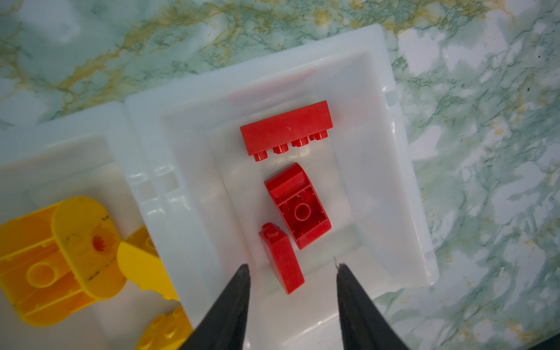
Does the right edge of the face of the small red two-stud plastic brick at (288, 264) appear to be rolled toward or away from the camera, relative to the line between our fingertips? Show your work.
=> Normal (right, down, forward): [0.24, 0.06, -0.97]
Line between the fingertips: [1.00, 0.00, -0.05]
Result: Away.
